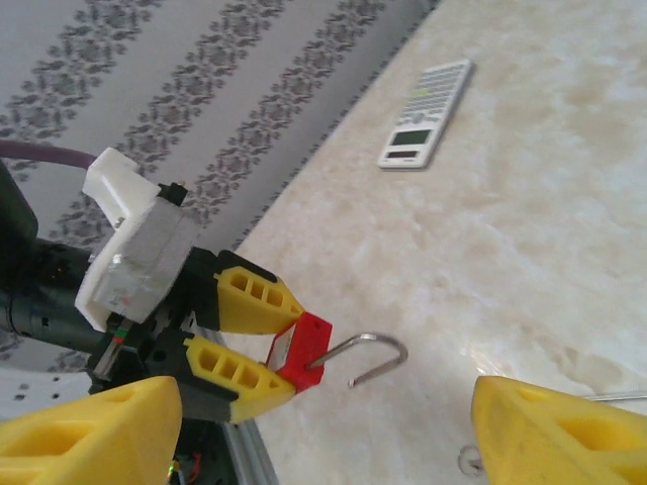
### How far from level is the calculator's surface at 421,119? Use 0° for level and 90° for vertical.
1 degree

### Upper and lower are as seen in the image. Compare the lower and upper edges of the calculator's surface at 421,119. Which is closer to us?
The lower edge

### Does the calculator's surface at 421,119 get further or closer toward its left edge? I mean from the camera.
Further

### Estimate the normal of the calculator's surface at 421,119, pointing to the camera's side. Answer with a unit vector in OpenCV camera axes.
[-0.64, -0.47, -0.61]

